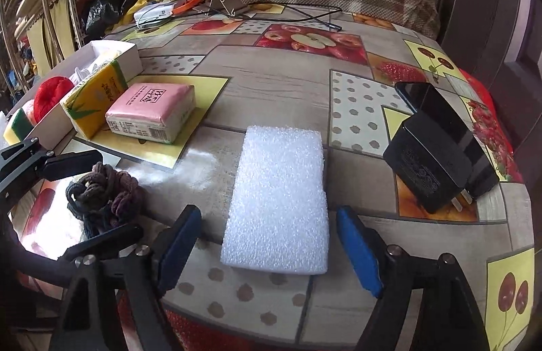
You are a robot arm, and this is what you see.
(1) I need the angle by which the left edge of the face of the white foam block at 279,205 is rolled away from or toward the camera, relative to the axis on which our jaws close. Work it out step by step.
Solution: Normal (right, down, forward): x=-0.01, y=-0.52, z=-0.86
Line between the fingertips: x=1.00, y=0.00, z=0.01
Result: Away by 1 deg.
